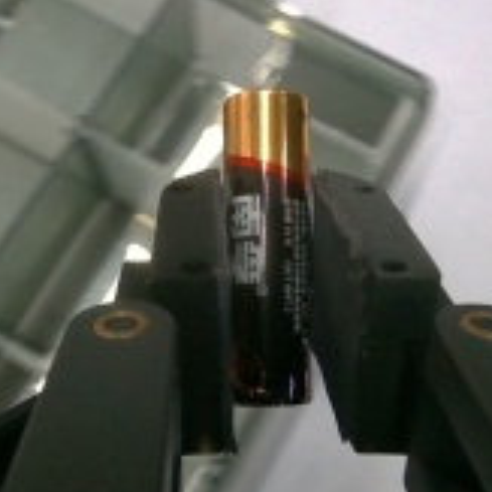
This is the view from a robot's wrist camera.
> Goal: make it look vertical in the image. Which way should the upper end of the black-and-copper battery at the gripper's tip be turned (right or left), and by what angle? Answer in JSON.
{"turn": "right", "degrees": 2}
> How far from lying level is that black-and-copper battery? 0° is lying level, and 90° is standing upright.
16 deg.
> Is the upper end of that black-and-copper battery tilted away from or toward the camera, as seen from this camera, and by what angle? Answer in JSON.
{"direction": "none", "degrees": 0}
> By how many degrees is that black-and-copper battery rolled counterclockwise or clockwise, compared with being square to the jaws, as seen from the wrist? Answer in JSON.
{"direction": "counterclockwise", "degrees": 2}
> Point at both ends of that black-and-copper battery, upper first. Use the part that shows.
x=264, y=91 and x=272, y=403
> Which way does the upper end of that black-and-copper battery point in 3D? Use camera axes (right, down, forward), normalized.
x=-0.03, y=-1.00, z=0.01
